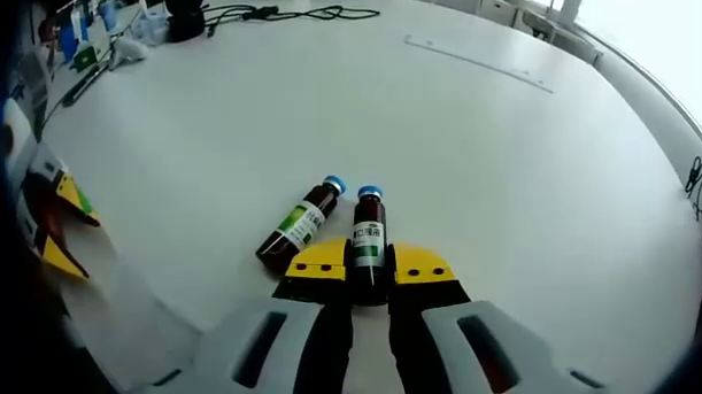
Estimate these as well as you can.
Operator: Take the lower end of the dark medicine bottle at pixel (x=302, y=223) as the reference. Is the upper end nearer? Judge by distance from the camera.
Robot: nope
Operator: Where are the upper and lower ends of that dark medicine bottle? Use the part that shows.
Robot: (x=340, y=179) and (x=265, y=266)
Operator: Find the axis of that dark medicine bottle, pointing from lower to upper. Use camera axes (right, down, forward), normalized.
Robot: (0.52, -0.69, 0.50)
